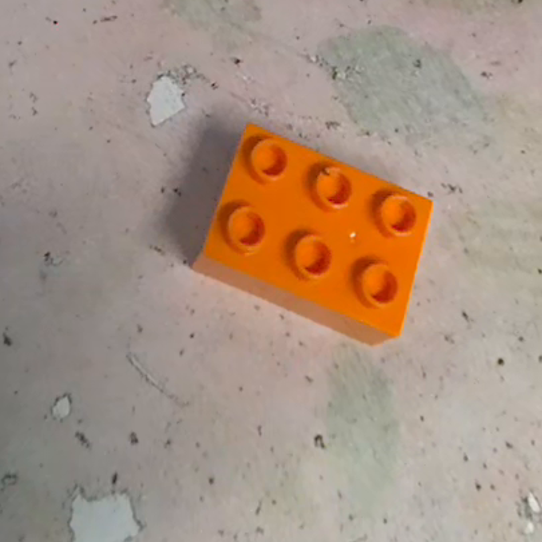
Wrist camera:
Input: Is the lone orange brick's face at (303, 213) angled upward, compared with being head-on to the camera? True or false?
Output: true
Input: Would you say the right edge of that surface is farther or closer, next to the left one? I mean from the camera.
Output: farther
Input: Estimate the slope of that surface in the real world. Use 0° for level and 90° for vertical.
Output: 4°
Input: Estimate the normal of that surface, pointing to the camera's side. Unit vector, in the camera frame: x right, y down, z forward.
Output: x=0.14, y=-0.12, z=-0.98
